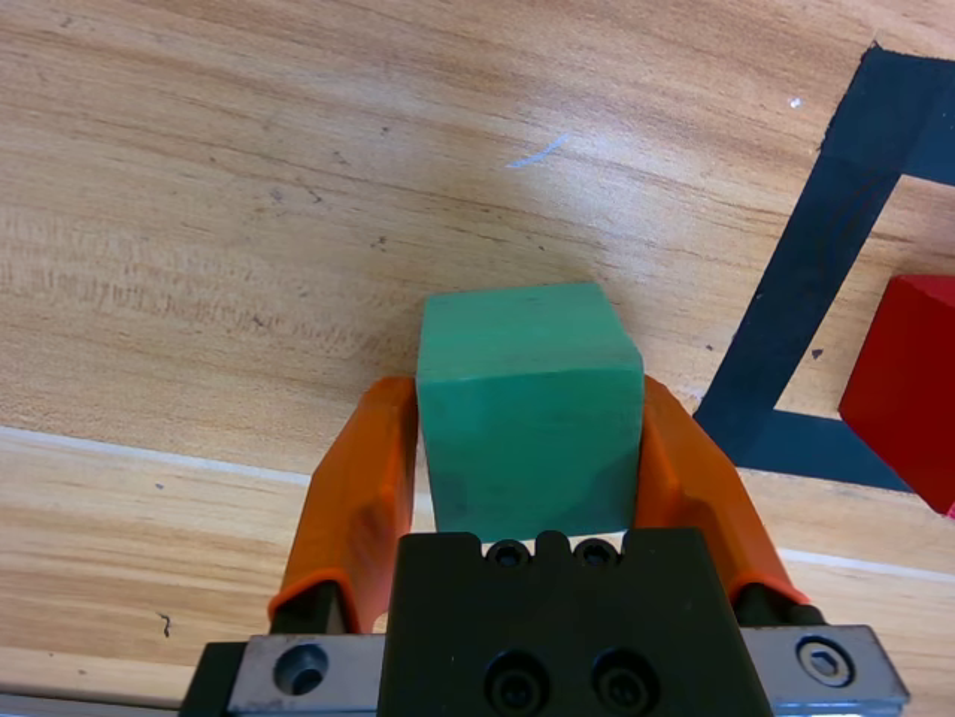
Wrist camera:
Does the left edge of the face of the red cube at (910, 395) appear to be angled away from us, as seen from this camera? Yes
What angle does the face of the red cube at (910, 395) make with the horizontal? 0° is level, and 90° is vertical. 88 degrees
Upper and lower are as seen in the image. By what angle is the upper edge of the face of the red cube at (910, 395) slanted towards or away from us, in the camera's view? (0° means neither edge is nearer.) Away from us by 3 degrees
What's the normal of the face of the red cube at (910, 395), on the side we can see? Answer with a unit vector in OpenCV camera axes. [-1.00, -0.05, -0.03]
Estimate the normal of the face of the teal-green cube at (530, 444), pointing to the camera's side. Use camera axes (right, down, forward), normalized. [0.04, 0.47, -0.88]
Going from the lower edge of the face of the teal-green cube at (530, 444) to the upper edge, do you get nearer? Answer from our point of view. Yes
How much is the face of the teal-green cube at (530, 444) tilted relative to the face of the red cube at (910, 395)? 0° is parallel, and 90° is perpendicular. 88 degrees
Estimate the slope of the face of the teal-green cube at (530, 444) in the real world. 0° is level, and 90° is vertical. 1 degree
